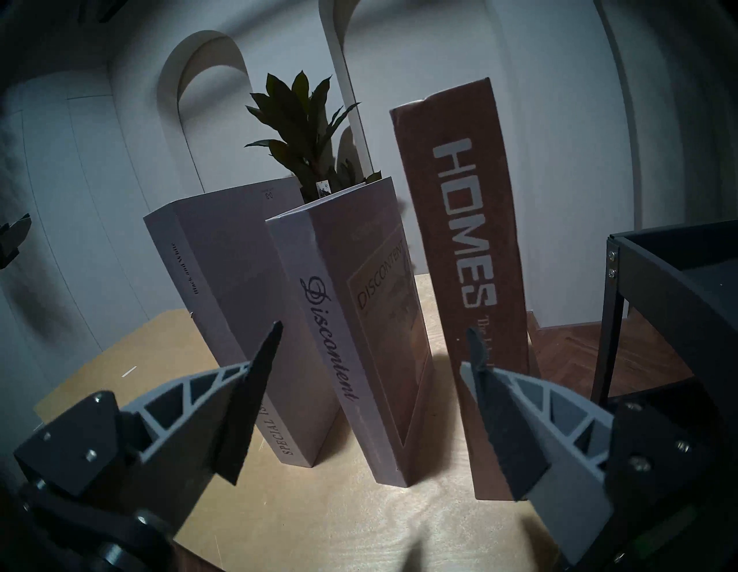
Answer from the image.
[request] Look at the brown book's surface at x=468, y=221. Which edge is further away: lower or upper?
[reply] Lower
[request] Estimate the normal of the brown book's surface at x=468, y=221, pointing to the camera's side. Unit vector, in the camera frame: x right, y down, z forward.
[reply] x=-0.31, y=0.45, z=-0.84
